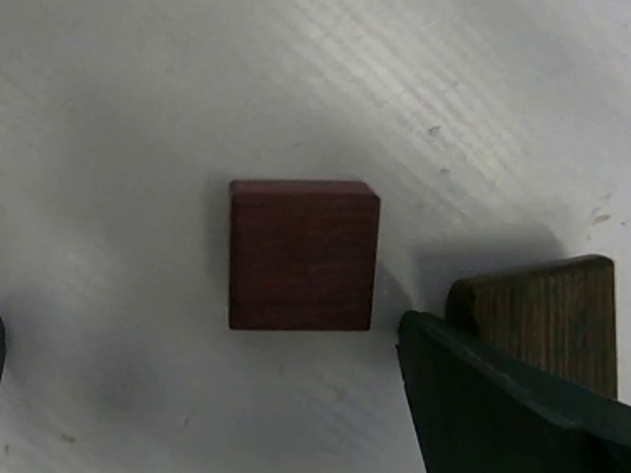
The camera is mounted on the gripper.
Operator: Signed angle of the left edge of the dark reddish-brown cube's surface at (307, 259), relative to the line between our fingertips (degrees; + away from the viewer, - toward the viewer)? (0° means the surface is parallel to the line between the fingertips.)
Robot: 0
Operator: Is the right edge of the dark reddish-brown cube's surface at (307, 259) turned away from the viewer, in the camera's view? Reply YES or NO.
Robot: YES
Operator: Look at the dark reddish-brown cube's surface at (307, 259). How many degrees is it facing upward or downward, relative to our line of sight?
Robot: down by 18 degrees
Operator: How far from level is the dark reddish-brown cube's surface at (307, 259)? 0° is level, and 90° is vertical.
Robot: 3 degrees
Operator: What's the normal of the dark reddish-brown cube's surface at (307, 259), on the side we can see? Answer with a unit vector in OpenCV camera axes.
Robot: [0.15, 0.28, -0.95]
